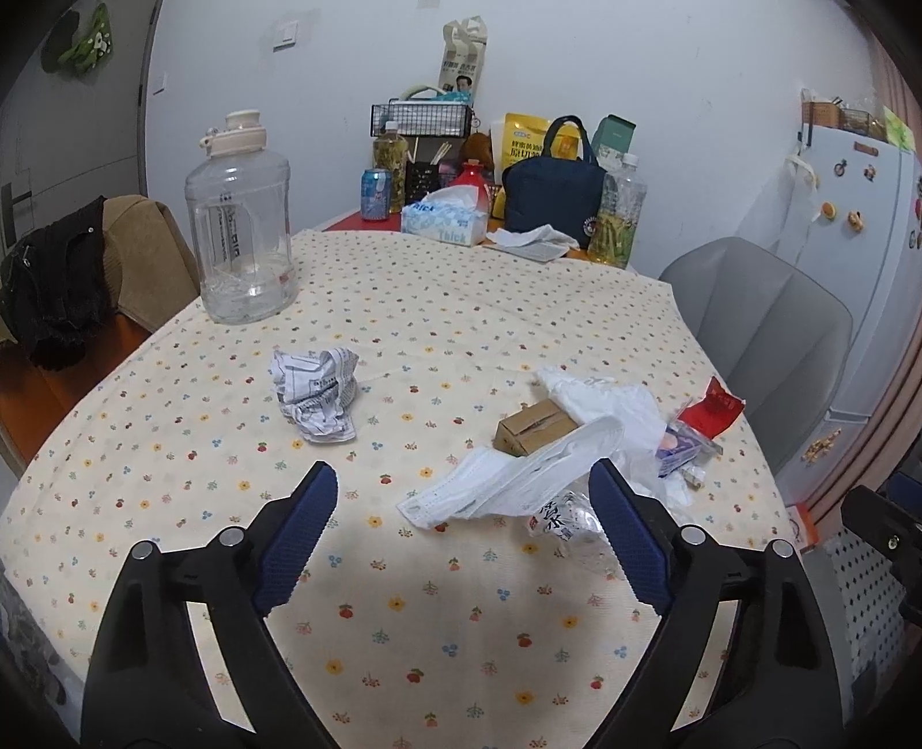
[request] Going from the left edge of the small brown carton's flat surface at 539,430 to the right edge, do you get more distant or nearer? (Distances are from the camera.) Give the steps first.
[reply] Normal (right, down, forward): x=0.09, y=-0.74, z=-0.66
Result: more distant
